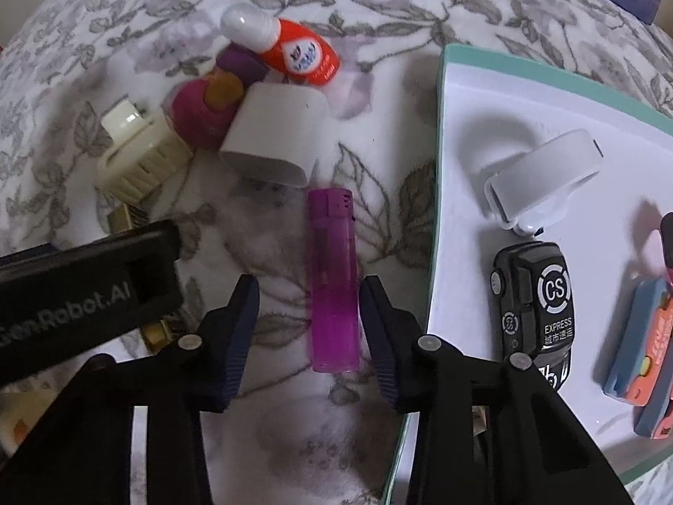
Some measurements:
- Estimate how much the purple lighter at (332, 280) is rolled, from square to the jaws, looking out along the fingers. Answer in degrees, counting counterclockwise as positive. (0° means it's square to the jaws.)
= 2
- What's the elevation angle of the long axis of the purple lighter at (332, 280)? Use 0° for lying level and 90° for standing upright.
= 1 degree
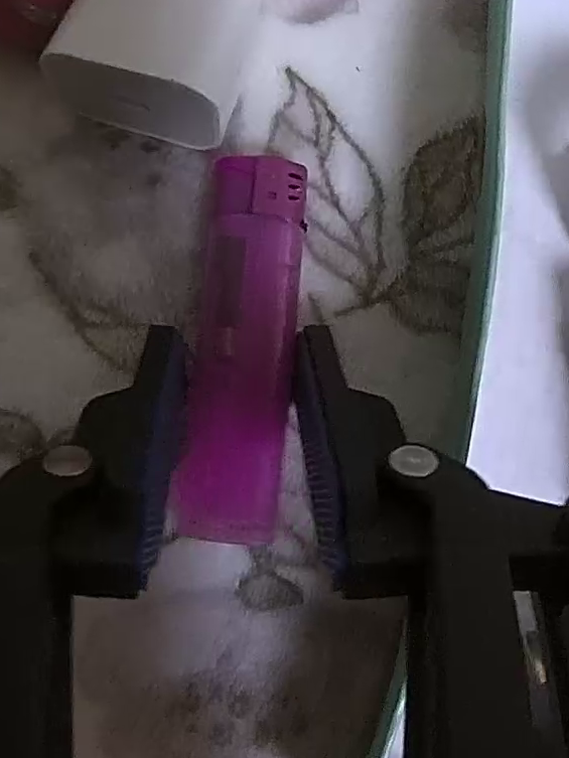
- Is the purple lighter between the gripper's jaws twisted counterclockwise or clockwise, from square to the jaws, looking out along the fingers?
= clockwise
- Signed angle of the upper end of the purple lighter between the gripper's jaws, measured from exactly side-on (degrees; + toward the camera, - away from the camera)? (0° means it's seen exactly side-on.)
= -4
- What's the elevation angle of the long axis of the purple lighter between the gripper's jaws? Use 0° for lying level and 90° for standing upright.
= 3 degrees
